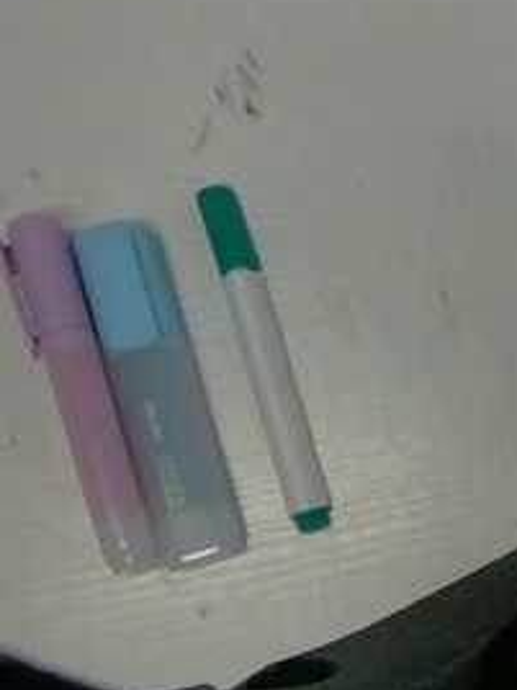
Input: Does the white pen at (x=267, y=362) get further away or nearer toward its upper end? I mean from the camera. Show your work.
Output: Ends: upper (x=216, y=185); lower (x=316, y=531)
Axis, lower to upper (right, down, forward): (-0.23, -0.95, 0.22)
Result: further away
